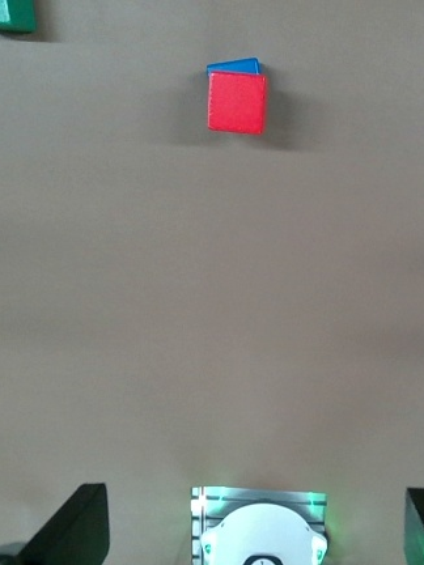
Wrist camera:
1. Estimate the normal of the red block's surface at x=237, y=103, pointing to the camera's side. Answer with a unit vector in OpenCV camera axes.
x=-0.17, y=0.36, z=-0.92
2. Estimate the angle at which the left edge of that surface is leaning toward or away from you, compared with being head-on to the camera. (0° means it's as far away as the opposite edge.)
away from me by 7 degrees
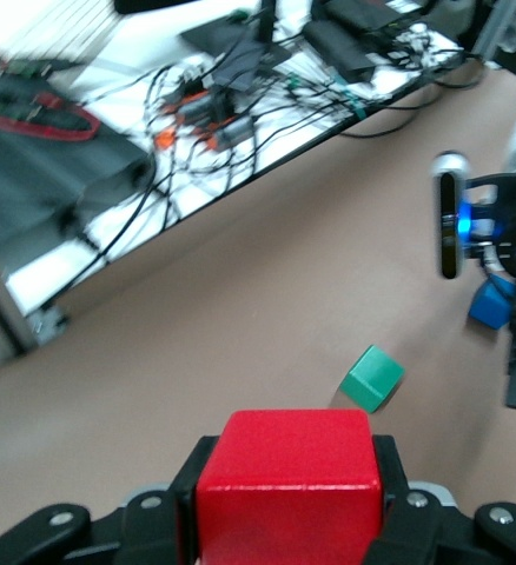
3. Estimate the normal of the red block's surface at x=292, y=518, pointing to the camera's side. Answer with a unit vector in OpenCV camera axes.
x=-0.11, y=0.16, z=-0.98
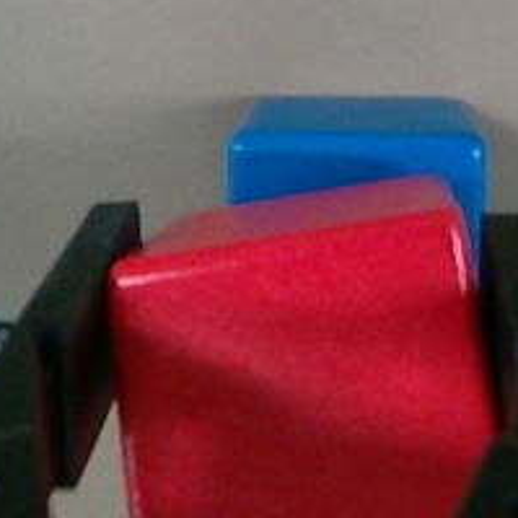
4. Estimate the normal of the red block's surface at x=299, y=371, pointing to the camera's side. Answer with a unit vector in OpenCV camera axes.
x=-0.10, y=0.24, z=-0.97
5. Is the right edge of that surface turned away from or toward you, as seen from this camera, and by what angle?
toward me by 4 degrees
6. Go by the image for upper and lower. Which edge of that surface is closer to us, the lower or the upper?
the upper edge
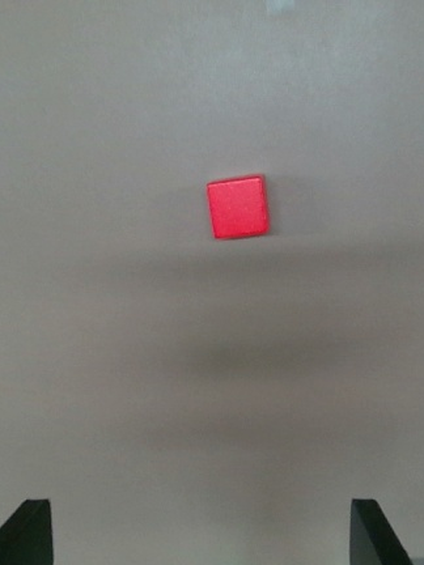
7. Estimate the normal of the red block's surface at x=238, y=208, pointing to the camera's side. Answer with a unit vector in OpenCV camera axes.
x=-0.11, y=0.23, z=-0.97
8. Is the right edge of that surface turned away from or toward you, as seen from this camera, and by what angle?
toward me by 3 degrees
